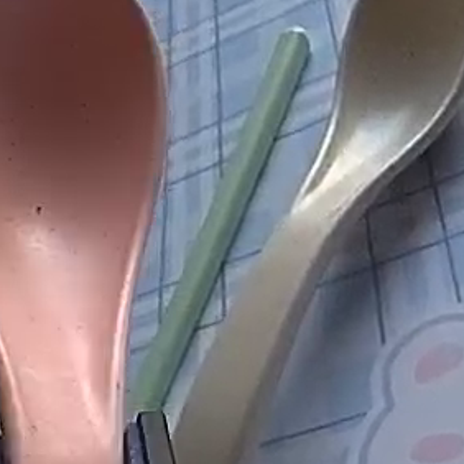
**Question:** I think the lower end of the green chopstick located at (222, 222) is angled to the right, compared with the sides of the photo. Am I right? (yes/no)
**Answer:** no

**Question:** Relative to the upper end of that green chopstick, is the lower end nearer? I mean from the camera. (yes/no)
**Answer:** yes

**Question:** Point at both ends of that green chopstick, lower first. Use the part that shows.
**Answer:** (138, 414) and (301, 30)

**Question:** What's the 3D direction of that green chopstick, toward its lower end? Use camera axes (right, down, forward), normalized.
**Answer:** (-0.34, 0.81, -0.48)

